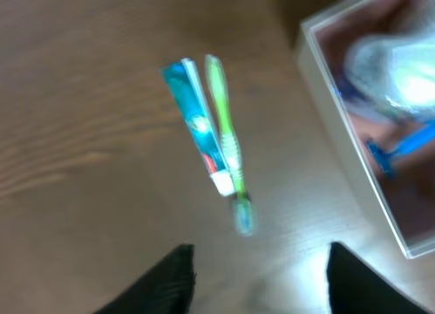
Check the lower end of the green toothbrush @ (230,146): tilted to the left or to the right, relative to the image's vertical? Right
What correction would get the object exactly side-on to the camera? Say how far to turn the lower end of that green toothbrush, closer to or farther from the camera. Turn it closer to the camera by 2 degrees
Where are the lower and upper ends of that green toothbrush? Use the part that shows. (249,235) and (211,54)
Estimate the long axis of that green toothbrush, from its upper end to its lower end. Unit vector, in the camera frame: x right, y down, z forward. x=0.21, y=0.98, z=0.06
